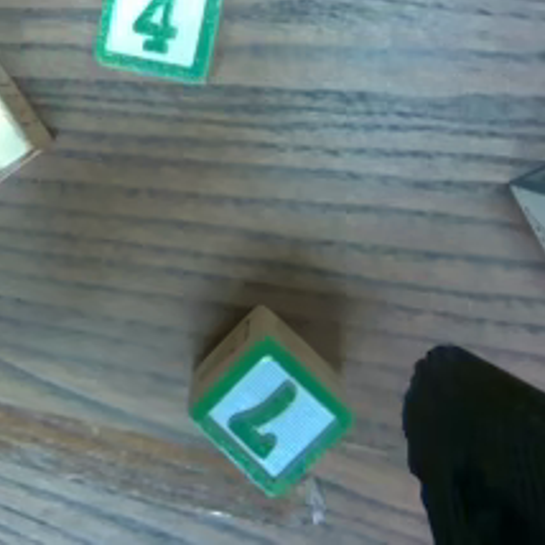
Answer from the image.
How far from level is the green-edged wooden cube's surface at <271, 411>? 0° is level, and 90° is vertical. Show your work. Normal (right, down, forward): x=0.05, y=0.21, z=-0.98
Up: x=0.04, y=0.20, z=-0.98
Result: 1°
